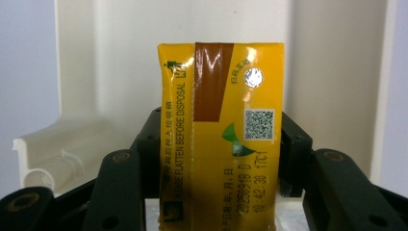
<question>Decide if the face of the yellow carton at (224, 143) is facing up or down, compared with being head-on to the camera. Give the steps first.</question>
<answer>Normal (right, down, forward): (0.01, 0.12, -0.99)
Result: down</answer>
